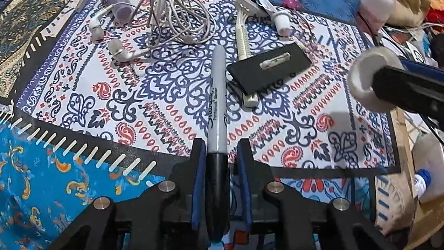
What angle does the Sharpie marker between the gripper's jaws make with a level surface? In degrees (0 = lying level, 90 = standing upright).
4 degrees.
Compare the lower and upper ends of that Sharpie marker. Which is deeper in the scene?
Upper.
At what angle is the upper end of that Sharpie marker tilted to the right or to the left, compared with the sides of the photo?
0 degrees.
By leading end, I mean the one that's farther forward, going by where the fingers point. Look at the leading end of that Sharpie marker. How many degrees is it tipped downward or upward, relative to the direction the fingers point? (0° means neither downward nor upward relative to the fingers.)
39 degrees up.
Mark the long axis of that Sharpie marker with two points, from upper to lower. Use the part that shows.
(218, 45) and (217, 241)
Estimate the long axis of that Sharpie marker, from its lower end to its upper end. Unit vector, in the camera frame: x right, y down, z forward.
(0.00, -0.89, 0.45)
